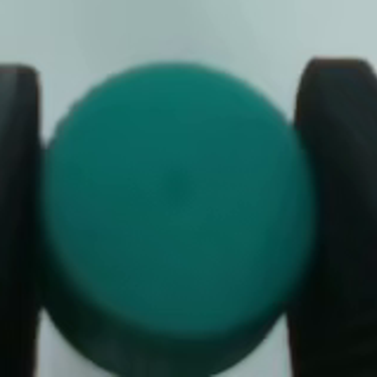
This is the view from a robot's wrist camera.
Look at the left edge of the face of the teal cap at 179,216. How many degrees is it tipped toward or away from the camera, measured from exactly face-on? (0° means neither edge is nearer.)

6° toward

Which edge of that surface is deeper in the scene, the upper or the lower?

upper

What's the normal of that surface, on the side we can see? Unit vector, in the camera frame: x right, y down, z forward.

x=0.10, y=-0.48, z=-0.87

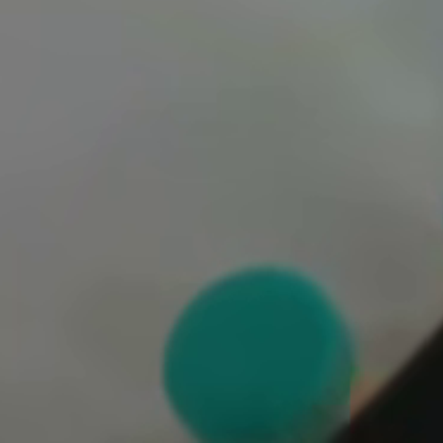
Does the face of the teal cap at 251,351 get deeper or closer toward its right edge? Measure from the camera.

closer

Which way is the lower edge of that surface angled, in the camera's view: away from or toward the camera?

toward

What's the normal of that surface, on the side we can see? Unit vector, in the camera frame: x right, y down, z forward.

x=-0.27, y=-0.32, z=-0.91

